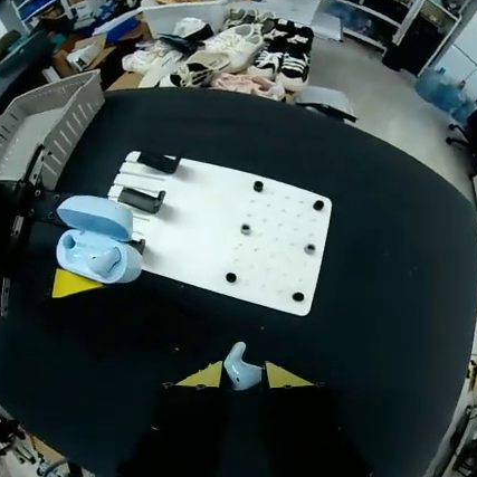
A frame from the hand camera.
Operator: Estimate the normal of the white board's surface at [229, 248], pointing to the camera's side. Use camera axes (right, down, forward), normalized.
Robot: x=0.02, y=-0.27, z=-0.96
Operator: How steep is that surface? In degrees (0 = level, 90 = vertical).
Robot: 0°
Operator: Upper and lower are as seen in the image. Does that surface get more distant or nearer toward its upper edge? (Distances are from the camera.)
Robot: More distant
